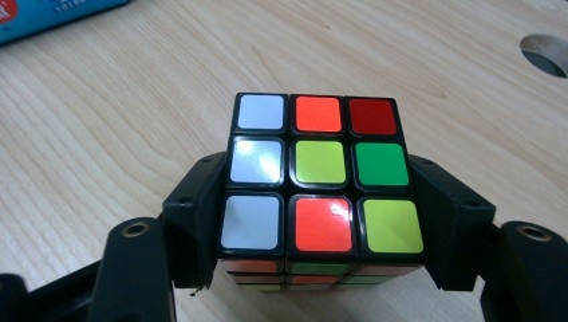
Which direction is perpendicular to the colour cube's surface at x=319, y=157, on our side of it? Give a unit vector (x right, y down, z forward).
x=0.06, y=-0.49, z=-0.87
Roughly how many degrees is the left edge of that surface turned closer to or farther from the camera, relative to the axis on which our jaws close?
closer by 3°
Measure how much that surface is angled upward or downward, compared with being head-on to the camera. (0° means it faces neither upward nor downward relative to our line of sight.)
up by 30°
